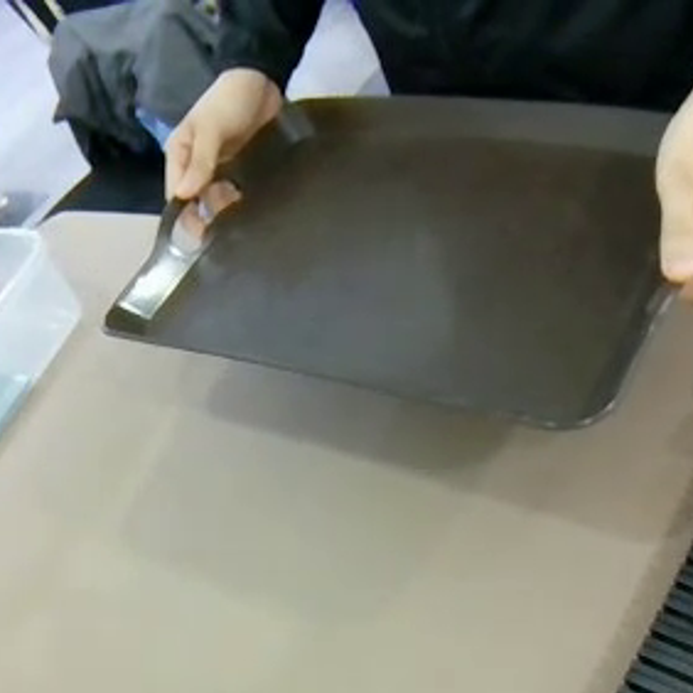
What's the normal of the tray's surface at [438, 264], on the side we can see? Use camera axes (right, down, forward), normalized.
[-0.45, -0.60, -0.66]
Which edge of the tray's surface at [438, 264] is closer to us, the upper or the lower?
lower
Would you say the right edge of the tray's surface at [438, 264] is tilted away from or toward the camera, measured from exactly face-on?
toward
